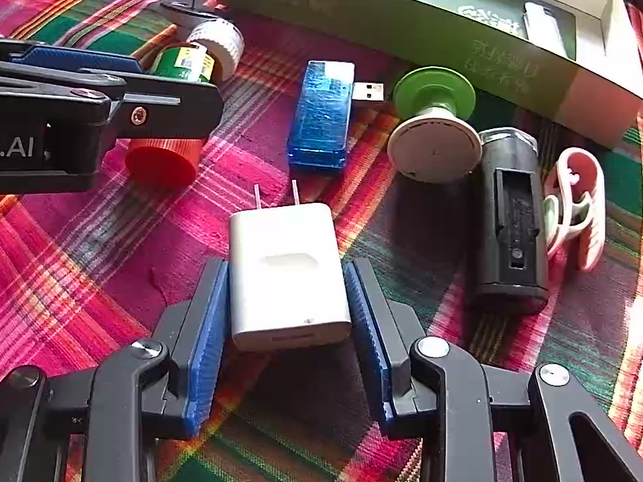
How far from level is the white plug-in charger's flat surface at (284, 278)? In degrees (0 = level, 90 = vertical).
4 degrees
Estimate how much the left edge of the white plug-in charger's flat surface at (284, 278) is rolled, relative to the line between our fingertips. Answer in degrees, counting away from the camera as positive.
4
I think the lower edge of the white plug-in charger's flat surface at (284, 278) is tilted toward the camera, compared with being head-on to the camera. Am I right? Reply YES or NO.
YES
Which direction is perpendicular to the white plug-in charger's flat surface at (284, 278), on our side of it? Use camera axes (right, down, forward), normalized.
(0.01, -0.54, -0.84)
